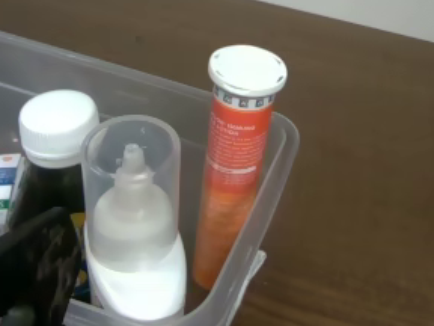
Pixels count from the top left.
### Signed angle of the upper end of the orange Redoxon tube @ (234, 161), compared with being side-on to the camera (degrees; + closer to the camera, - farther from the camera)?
44

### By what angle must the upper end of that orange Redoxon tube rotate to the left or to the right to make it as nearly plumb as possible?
Turn it 3° left

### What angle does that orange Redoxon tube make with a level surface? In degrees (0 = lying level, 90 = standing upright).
87°

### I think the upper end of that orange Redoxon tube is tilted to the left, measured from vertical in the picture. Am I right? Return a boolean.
False

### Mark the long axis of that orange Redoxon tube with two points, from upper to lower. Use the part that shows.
(257, 47) and (207, 289)

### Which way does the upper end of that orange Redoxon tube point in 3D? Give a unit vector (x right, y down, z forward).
x=0.12, y=-0.73, z=-0.67

